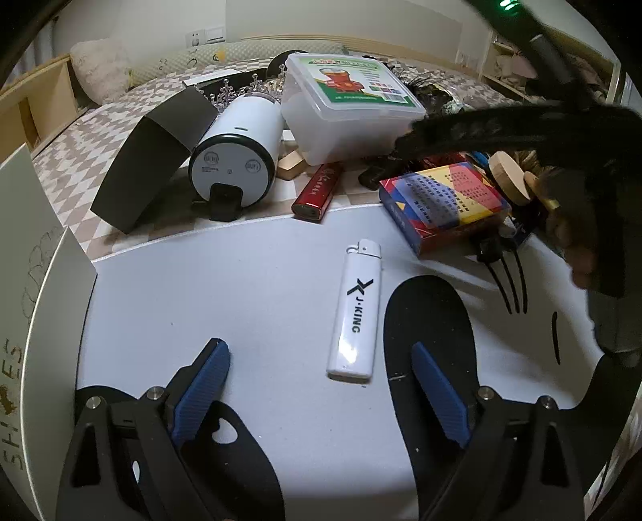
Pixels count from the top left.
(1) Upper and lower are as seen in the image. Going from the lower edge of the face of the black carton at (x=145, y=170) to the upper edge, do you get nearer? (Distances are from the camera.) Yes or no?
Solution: Yes
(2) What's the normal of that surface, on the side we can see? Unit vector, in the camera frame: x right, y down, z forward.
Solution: [0.15, 0.74, -0.65]
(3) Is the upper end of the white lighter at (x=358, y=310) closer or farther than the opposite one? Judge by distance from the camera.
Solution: Farther
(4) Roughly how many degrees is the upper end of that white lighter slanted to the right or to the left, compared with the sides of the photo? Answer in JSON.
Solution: {"direction": "right", "degrees": 8}
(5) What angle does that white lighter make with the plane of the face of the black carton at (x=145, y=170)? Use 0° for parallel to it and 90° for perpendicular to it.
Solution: 69°
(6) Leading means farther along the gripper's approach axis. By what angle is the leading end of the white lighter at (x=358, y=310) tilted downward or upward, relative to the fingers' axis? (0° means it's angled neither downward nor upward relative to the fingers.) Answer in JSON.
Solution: {"direction": "up", "degrees": 42}
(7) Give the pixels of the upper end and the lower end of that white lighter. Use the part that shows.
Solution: (x=367, y=239) and (x=346, y=381)
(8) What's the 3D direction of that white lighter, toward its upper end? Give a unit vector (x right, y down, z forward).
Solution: [0.20, -0.79, 0.58]
